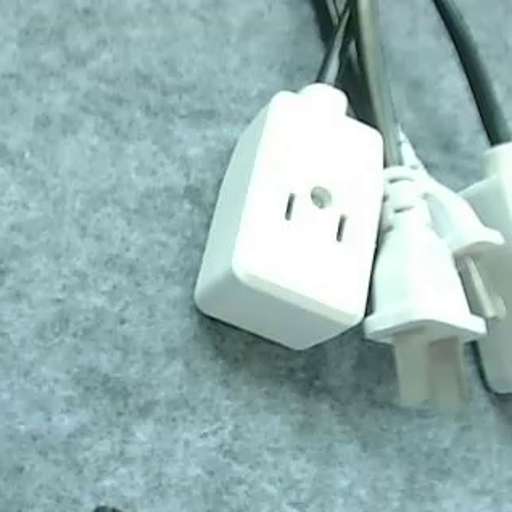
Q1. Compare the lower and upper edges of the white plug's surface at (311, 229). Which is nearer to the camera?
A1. The lower edge

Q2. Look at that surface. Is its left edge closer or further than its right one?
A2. Closer

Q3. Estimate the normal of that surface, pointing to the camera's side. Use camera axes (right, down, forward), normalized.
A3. [0.49, -0.37, -0.79]

